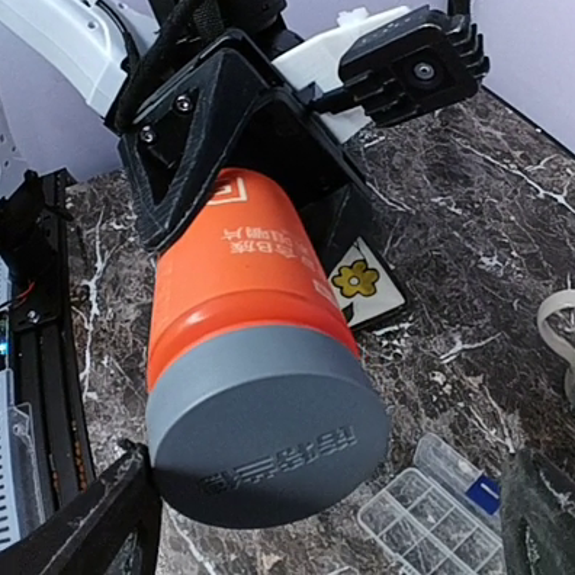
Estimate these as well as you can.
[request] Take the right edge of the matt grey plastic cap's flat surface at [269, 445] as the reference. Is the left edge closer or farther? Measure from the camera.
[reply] Closer
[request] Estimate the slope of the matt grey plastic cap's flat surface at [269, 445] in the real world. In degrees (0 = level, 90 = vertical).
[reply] 72°
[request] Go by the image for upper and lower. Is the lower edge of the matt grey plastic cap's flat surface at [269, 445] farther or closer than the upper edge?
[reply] Farther
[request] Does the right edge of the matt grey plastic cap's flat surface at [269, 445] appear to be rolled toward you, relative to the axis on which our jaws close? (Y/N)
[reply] N
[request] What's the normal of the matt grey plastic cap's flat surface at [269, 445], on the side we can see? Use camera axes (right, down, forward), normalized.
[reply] (0.23, 0.49, -0.84)
